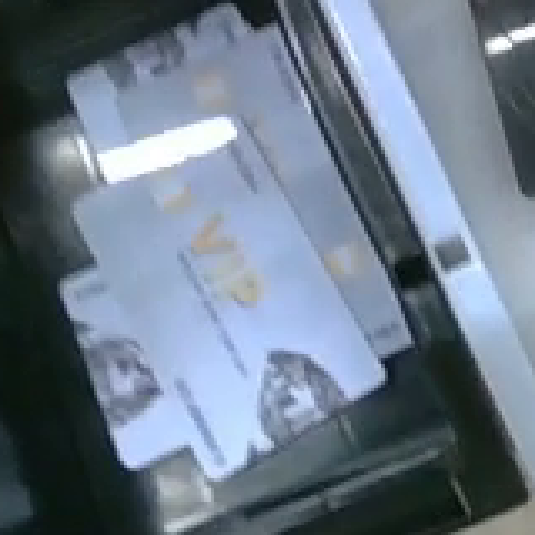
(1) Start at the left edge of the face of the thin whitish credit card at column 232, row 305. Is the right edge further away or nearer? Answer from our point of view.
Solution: nearer
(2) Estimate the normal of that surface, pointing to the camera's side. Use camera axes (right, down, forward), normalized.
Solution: x=-0.16, y=-0.14, z=-0.98
